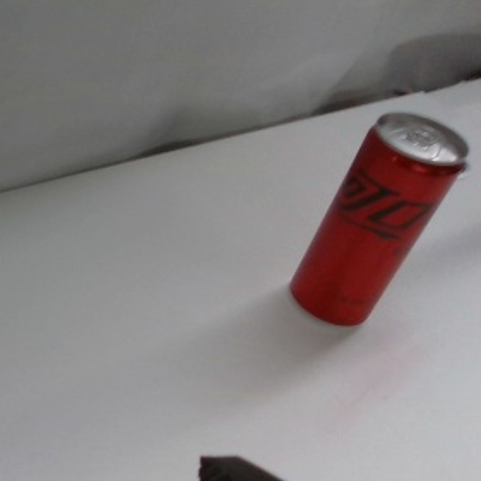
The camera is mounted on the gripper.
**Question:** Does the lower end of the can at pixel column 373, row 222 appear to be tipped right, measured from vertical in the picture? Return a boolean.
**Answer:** False

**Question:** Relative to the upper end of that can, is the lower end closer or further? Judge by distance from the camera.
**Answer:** Further.

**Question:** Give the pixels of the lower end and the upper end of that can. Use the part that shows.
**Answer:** column 321, row 319 and column 427, row 118

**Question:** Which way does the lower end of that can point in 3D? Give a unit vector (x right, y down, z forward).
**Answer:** (-0.31, 0.80, 0.50)

